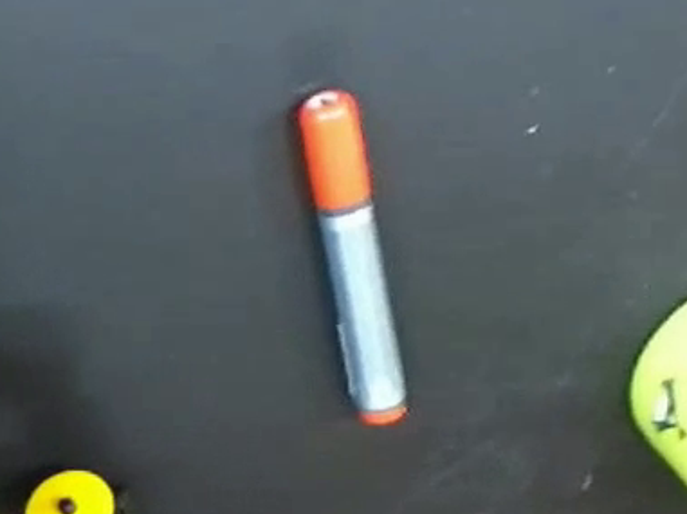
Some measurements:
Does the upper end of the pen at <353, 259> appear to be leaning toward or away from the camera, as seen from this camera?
Toward.
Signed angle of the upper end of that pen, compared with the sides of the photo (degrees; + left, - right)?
10
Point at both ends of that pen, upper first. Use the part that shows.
<324, 90> and <382, 425>
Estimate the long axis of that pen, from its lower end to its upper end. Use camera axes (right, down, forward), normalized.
x=-0.16, y=-0.85, z=-0.50
